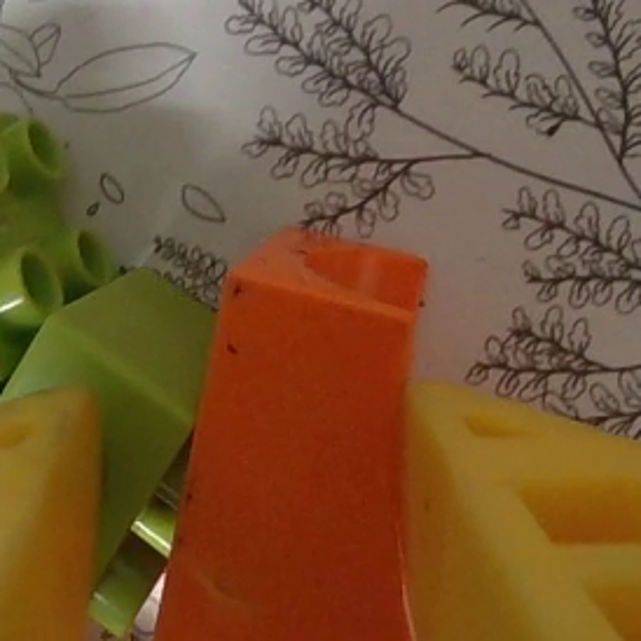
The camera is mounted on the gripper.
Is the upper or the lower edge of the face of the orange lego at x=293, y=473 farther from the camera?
The lower edge.
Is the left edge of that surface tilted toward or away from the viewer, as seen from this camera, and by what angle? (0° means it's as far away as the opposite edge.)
Away from the viewer by 8°.
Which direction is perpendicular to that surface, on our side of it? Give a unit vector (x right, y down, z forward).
[-0.09, 0.20, -0.98]
